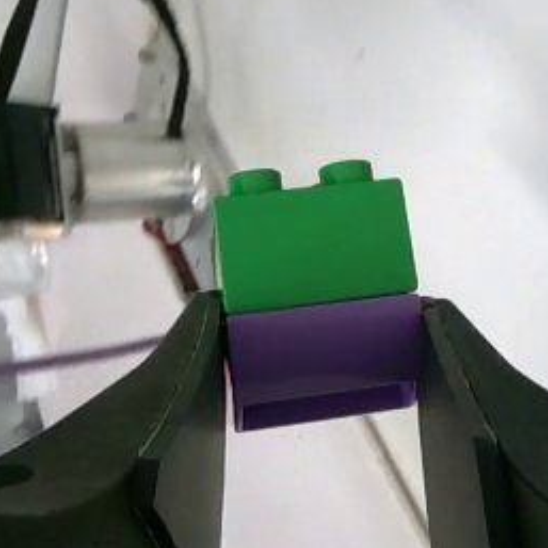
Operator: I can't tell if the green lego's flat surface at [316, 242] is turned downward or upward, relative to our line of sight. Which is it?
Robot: Up.
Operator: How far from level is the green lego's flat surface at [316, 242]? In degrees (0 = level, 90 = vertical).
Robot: 65°.
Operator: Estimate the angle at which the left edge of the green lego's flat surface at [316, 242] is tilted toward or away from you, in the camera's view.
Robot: 5° toward.
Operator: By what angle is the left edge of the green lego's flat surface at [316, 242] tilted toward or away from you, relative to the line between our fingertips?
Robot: 6° toward.
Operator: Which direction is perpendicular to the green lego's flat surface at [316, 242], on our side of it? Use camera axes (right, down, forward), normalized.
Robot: (0.03, -0.12, -0.99)
